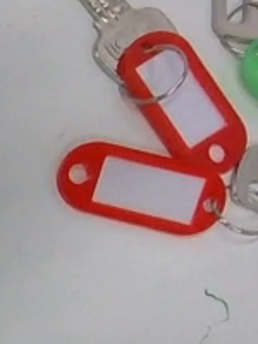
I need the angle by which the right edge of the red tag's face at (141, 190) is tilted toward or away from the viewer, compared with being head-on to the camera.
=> 25° away
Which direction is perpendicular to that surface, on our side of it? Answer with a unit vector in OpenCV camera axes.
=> [0.41, -0.13, -0.90]
